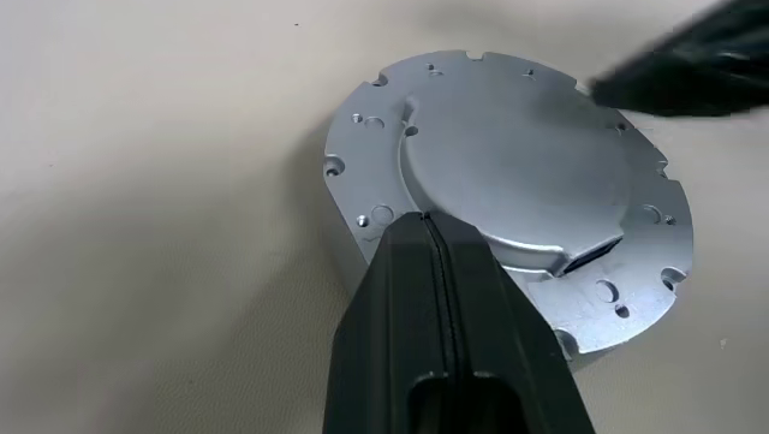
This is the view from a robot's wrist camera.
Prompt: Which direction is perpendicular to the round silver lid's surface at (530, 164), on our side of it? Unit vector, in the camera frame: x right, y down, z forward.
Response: (0.10, -0.55, -0.83)

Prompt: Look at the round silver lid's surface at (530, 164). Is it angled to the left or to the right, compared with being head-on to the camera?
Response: To the right

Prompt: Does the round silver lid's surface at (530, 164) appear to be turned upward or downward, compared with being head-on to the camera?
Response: Upward

